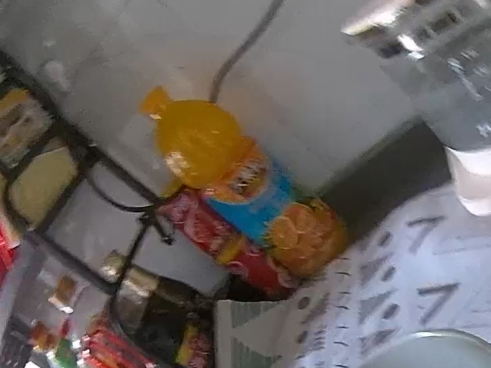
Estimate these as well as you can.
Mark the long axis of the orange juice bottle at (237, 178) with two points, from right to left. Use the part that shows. (332, 263) and (148, 93)
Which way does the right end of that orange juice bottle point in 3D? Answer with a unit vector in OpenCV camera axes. [0.75, 0.65, 0.13]
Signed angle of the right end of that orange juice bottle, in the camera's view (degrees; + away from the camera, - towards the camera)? 7
